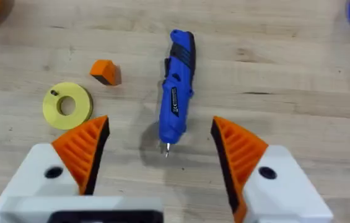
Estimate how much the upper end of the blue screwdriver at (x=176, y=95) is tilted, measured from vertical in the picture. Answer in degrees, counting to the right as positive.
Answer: 9
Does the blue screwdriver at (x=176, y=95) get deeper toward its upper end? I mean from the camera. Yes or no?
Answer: yes
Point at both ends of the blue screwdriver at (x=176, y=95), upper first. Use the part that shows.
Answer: (x=186, y=30) and (x=166, y=157)
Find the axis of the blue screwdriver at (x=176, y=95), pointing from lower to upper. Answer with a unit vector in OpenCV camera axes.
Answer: x=0.15, y=-0.98, z=0.12
